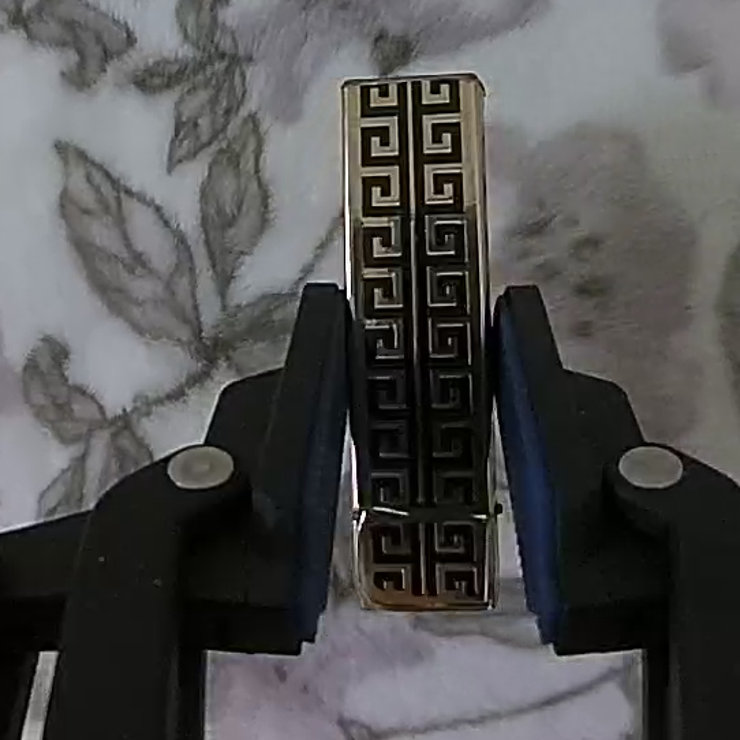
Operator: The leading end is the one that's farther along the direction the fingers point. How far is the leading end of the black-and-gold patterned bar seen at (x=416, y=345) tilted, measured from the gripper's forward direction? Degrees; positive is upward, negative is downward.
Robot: 63
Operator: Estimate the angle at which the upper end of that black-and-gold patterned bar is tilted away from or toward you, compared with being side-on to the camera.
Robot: Toward by 6°
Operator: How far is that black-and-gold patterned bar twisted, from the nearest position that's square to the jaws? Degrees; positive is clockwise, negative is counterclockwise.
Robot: -2
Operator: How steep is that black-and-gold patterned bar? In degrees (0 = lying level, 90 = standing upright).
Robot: 4°
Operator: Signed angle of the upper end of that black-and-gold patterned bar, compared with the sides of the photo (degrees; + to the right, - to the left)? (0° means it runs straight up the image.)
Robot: -1
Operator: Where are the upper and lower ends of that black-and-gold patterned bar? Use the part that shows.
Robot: (x=409, y=76) and (x=422, y=610)
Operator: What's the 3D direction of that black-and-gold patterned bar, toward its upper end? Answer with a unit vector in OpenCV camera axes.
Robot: (-0.02, -0.99, -0.12)
